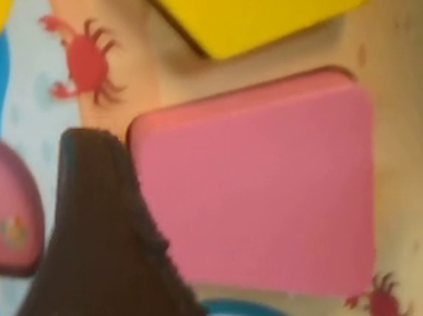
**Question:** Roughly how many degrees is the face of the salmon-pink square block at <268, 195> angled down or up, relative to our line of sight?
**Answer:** down by 22°

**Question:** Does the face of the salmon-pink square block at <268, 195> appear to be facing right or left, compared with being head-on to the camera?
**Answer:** right

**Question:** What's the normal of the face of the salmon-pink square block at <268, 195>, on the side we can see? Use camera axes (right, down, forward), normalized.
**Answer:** (0.18, 0.33, -0.93)

